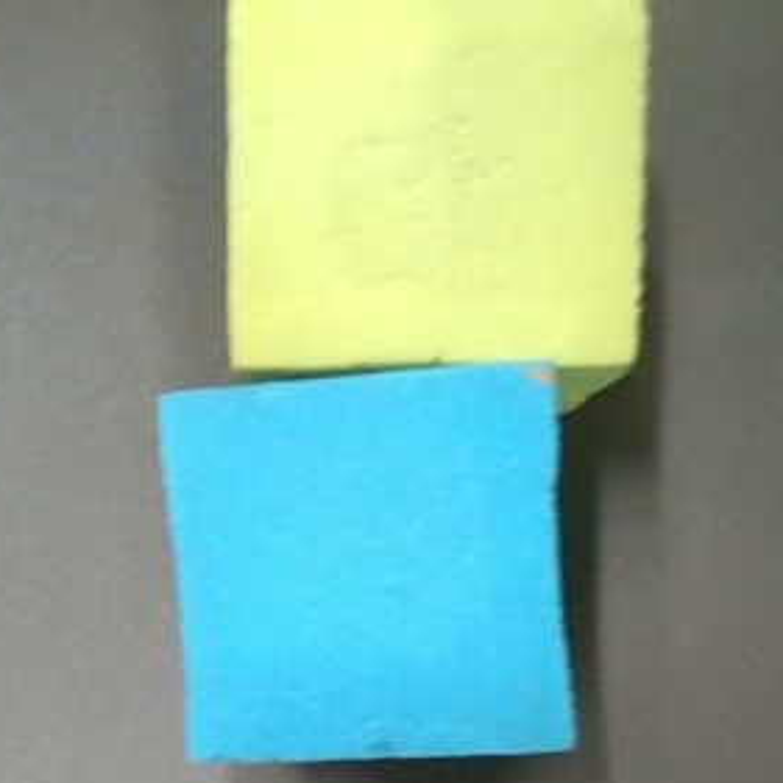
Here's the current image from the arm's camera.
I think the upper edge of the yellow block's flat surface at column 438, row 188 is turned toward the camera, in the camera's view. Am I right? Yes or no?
no
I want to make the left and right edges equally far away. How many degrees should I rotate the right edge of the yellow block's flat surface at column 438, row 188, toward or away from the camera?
turn it 5° toward the camera
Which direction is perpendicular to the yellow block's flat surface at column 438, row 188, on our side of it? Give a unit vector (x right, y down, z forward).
(0.04, -0.14, -0.99)
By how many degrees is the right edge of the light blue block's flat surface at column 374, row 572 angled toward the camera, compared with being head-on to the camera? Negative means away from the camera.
7
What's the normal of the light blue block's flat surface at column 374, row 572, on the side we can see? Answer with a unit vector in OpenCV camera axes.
(-0.11, -0.15, -0.98)
